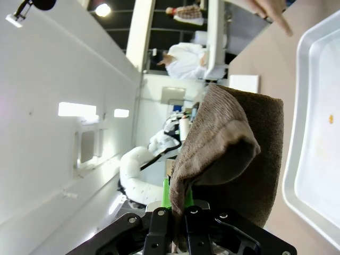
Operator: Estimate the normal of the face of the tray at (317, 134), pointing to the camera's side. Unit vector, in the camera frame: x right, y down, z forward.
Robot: (-0.99, -0.11, 0.00)
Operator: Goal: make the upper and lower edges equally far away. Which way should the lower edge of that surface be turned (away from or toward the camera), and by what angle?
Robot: Turn it away from the camera by 9°
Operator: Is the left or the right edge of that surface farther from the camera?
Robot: The left edge
